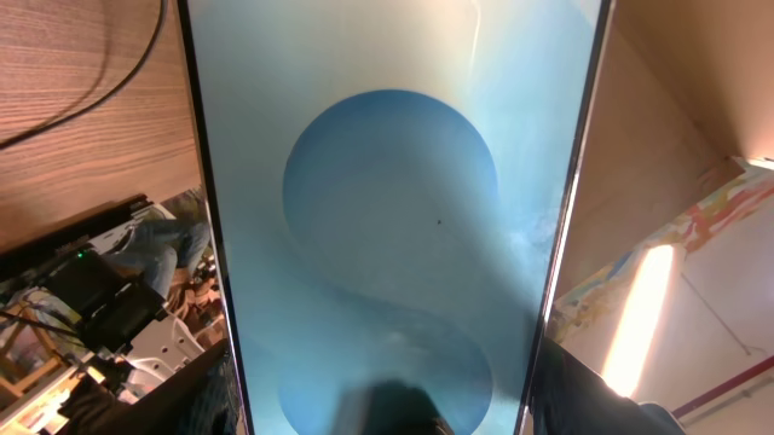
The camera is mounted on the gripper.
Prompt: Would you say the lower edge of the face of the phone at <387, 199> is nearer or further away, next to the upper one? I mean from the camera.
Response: Further away

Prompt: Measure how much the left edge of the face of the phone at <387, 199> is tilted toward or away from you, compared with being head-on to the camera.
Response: 1° toward

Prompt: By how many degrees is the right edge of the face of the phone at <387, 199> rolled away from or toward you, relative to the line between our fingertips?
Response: 2° away

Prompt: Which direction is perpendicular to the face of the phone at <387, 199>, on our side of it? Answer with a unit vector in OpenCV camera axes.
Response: [0.02, 0.33, -0.94]

